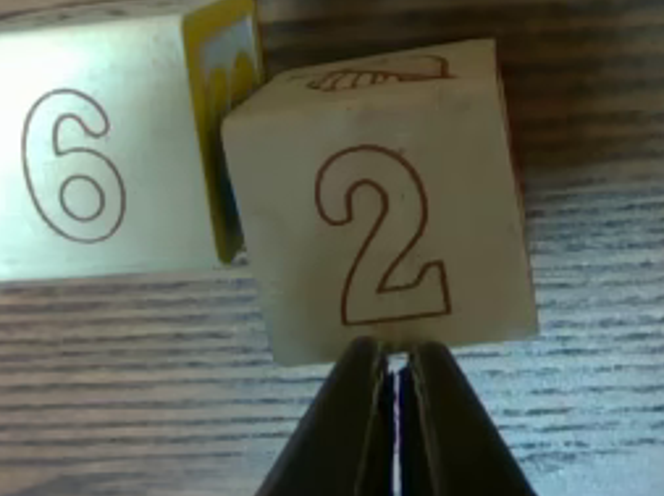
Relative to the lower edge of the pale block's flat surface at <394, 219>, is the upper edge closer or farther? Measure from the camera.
closer
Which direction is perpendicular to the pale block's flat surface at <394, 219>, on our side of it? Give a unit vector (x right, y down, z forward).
[-0.19, 0.31, -0.93]
